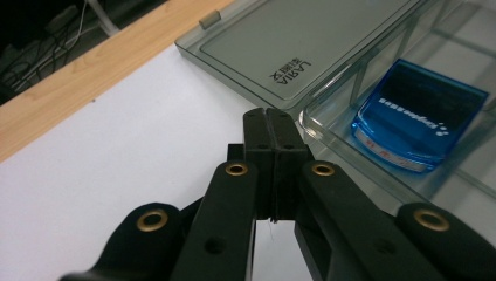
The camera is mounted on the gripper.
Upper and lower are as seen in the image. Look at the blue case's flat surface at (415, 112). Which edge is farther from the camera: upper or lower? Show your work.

Normal (right, down, forward): x=-0.15, y=-0.50, z=-0.85
Result: The upper edge.

